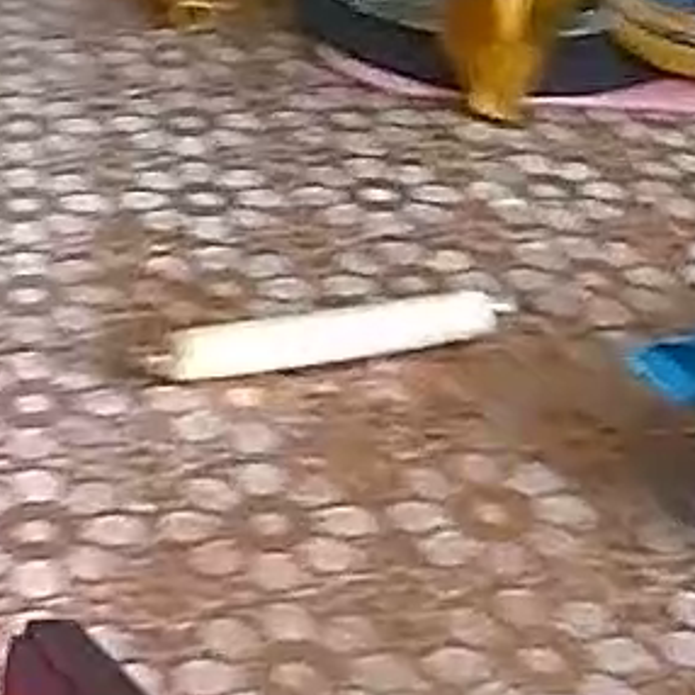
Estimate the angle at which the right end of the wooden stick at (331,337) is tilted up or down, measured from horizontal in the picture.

8° up.

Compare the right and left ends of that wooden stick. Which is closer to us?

The left end.

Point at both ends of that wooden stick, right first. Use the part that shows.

(501,312) and (160,361)

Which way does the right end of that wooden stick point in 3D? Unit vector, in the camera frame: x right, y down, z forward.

x=0.93, y=-0.13, z=0.34

